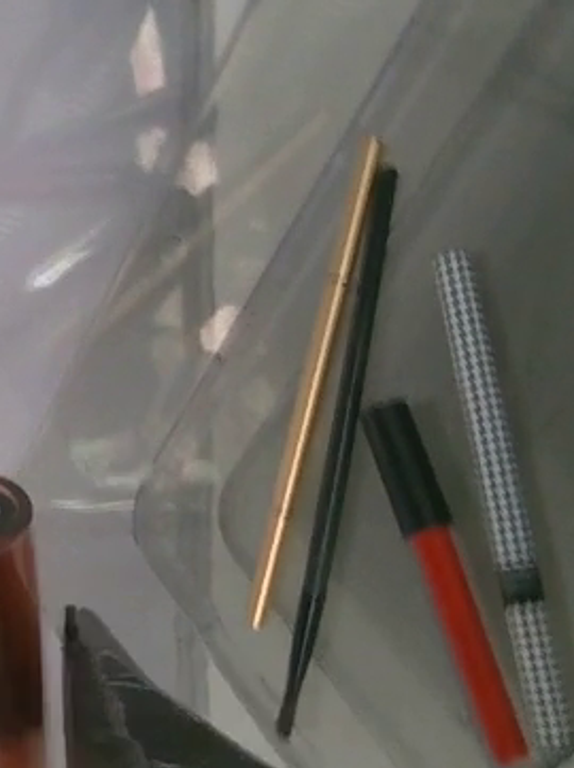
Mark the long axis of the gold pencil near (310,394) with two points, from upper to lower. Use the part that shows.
(375,137) and (249,627)
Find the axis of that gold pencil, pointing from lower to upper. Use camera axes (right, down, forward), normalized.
[0.22, -0.97, -0.10]
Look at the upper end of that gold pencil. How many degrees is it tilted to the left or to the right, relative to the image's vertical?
to the right by 14°
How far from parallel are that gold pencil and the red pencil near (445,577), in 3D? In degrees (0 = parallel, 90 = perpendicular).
38°
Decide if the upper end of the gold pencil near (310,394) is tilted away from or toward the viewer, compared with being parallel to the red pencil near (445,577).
toward the viewer
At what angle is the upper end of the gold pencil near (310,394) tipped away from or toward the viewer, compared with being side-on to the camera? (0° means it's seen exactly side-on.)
toward the viewer by 7°
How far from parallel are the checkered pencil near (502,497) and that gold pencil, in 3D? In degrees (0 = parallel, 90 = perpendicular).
30°
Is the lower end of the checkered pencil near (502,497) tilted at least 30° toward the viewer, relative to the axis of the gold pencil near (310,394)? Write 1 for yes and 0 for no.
0
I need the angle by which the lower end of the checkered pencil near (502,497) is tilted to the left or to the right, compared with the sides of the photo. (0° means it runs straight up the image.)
to the right by 12°
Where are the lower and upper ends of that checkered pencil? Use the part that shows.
(556,754) and (449,251)
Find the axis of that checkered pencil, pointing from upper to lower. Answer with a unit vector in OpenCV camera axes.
[0.19, 0.96, -0.22]
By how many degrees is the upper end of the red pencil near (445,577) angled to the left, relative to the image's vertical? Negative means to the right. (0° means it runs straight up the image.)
20
